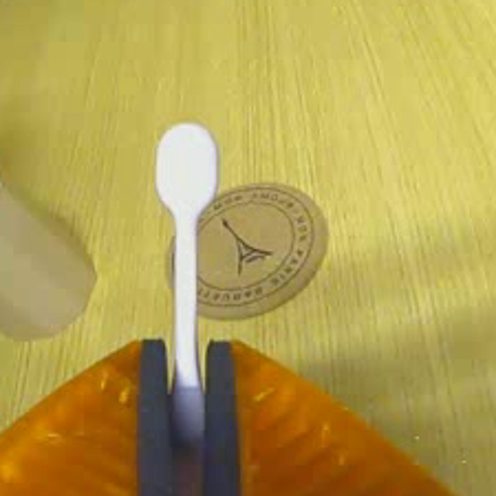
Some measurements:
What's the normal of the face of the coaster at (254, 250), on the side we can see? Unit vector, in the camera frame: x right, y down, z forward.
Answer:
[-0.38, -0.49, -0.78]
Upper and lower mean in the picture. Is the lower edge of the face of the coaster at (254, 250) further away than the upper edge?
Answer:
No.
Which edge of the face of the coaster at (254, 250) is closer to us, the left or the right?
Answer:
Right.
